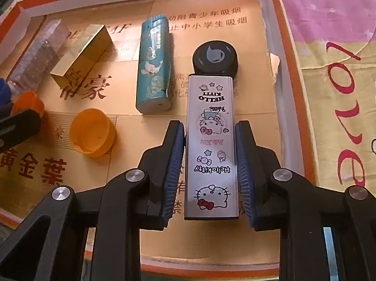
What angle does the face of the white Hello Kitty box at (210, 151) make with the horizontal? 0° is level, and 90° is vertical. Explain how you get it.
Normal (right, down, forward): x=-0.04, y=-0.32, z=-0.95
Up: x=-0.18, y=-0.39, z=-0.90
Result: 9°
